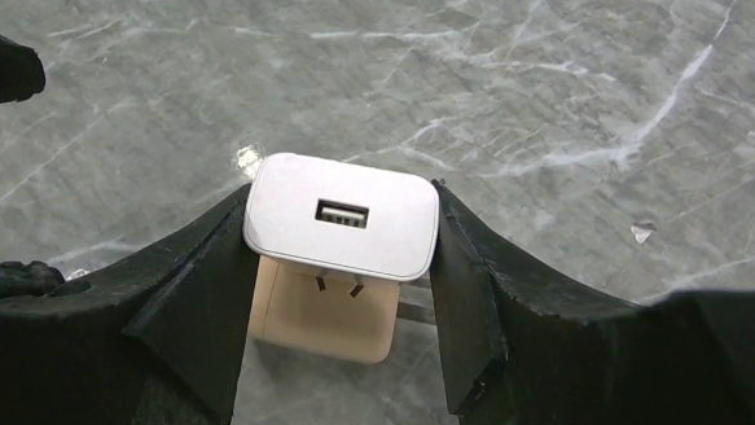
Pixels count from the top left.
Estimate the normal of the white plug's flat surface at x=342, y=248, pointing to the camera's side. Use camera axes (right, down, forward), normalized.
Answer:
(0.06, -0.14, -0.99)
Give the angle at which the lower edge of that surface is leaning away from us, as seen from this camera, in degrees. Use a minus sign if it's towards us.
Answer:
-4
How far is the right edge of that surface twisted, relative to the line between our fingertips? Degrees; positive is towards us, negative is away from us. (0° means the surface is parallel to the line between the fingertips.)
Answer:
-2
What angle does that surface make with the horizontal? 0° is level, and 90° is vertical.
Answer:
7 deg
